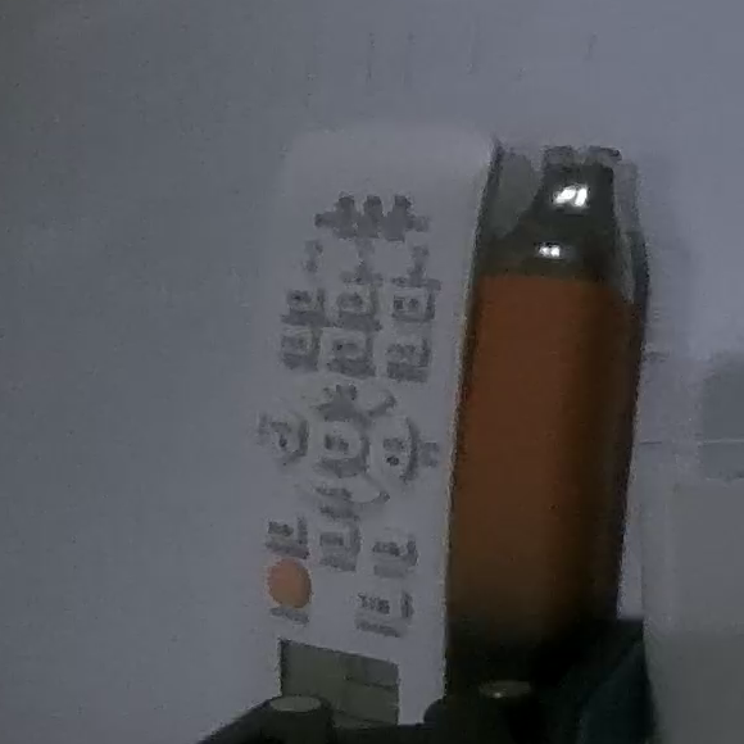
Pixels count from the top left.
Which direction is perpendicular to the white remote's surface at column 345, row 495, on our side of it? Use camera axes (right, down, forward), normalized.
(-0.49, -0.06, -0.87)
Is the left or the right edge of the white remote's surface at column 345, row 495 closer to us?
the right edge
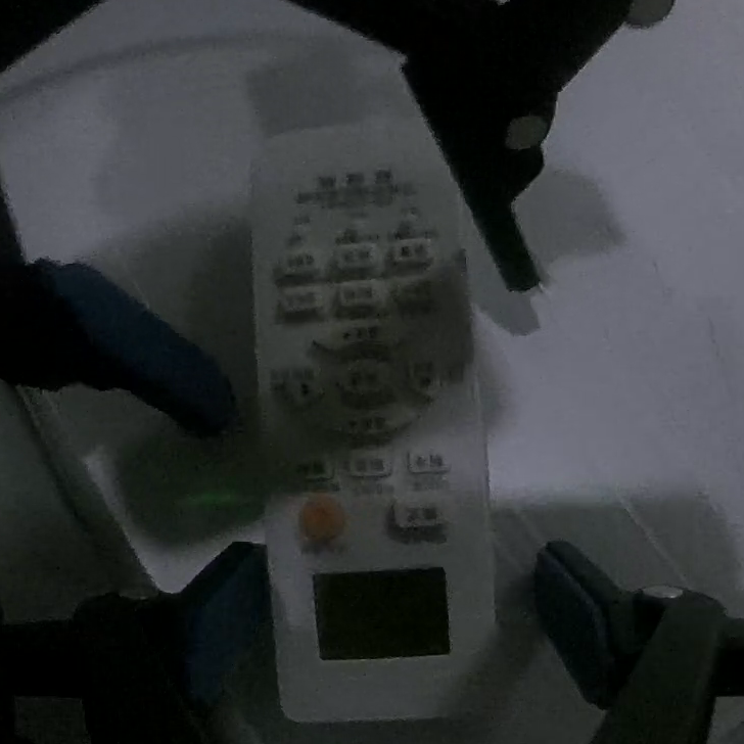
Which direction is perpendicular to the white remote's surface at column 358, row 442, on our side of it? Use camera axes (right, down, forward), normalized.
(-0.08, -0.20, -0.98)
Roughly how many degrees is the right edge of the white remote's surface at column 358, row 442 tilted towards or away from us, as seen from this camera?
towards us by 6°
